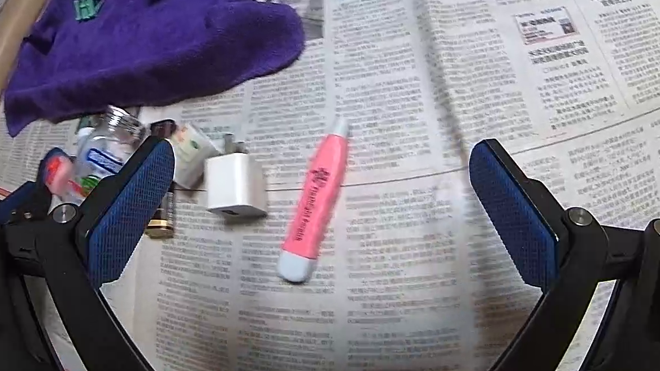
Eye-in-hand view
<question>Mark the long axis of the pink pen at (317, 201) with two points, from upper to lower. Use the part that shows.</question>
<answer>(343, 118) and (289, 282)</answer>
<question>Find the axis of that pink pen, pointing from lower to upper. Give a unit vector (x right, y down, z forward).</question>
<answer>x=0.29, y=-0.95, z=0.13</answer>
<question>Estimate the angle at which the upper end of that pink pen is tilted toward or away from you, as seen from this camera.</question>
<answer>5° away</answer>
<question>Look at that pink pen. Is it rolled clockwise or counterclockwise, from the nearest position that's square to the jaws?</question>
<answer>CW</answer>
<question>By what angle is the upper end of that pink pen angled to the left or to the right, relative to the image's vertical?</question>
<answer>18° right</answer>
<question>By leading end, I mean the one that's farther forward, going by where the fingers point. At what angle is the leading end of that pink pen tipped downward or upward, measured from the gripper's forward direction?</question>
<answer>44° up</answer>
